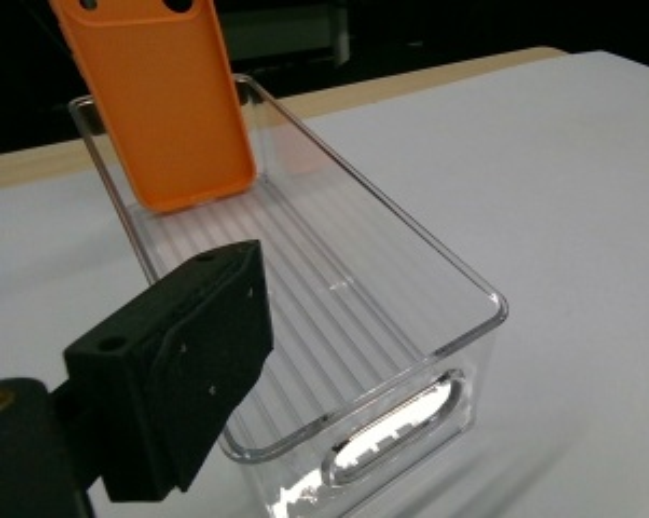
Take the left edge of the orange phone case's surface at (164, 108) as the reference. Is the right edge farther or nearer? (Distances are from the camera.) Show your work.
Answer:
Normal (right, down, forward): x=0.42, y=0.38, z=-0.82
Result: farther
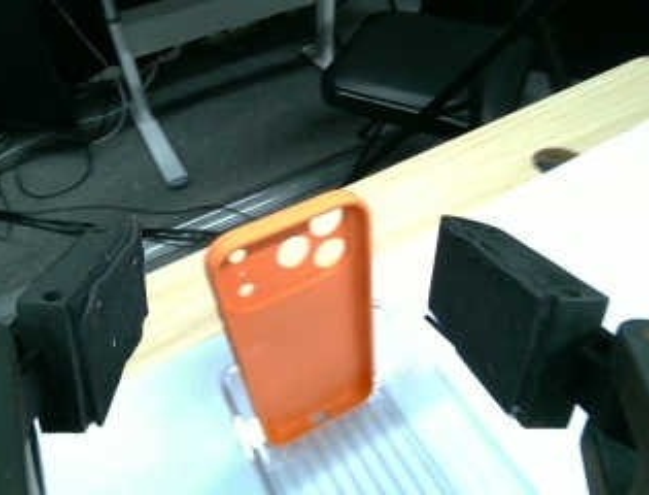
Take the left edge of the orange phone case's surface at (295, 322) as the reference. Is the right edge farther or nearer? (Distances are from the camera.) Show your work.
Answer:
Normal (right, down, forward): x=0.49, y=0.50, z=-0.71
Result: farther
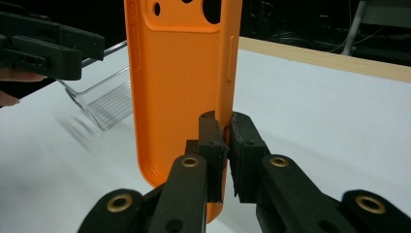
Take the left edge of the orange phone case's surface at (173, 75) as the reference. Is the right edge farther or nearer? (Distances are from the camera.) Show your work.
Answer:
Normal (right, down, forward): x=-0.57, y=0.25, z=-0.79
Result: nearer
